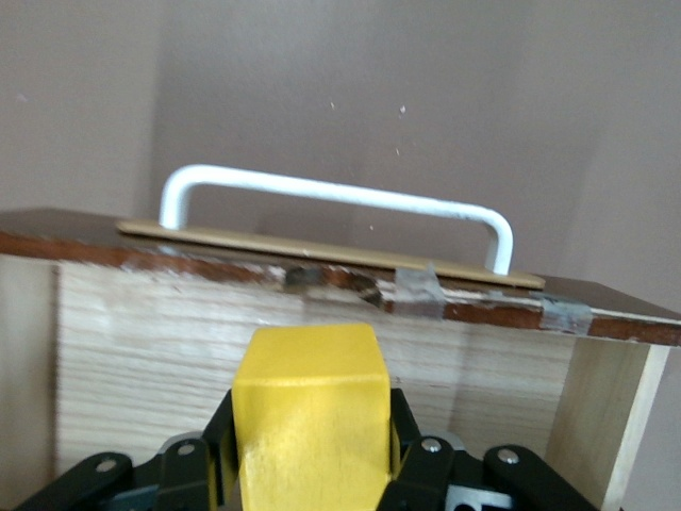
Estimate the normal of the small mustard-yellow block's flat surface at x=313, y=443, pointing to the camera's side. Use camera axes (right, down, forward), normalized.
[0.03, 0.13, -0.99]
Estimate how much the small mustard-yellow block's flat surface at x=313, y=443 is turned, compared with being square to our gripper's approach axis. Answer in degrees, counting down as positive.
1
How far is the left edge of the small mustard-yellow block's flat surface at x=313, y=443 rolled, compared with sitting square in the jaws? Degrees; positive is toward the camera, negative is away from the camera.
2
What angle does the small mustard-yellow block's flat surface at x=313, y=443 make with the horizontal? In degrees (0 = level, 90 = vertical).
6 deg
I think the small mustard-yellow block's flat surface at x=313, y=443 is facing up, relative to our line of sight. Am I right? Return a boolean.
false
